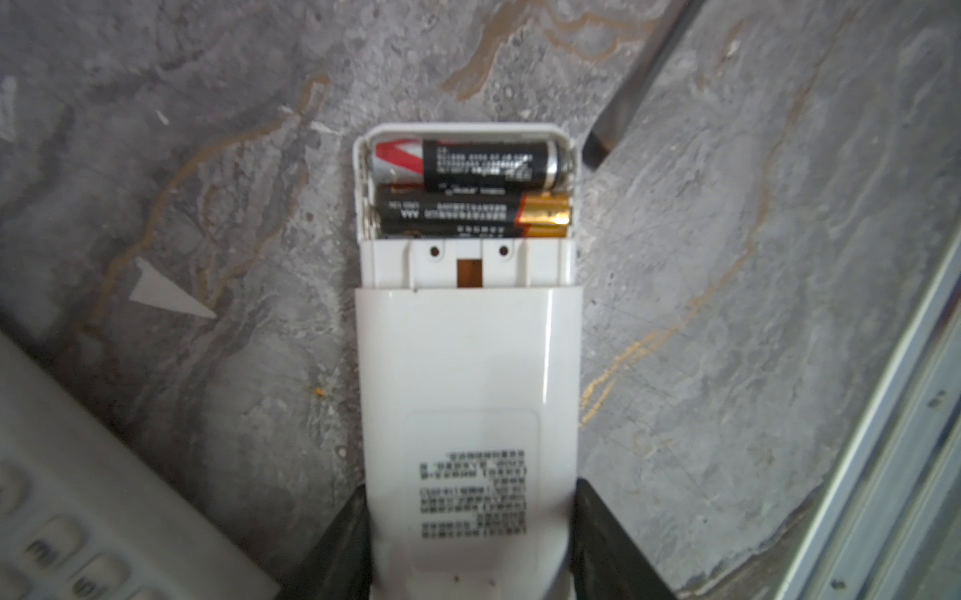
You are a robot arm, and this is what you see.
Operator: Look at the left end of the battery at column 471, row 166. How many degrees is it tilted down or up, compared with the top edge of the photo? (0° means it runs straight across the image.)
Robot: up by 2 deg
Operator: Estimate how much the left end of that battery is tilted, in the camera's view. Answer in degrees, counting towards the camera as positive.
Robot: 1
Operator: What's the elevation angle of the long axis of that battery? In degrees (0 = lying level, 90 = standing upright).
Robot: 8 deg
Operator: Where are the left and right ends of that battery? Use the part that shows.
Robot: column 371, row 163 and column 570, row 169
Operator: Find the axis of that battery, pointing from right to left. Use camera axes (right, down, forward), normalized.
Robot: (-1.00, -0.02, -0.05)
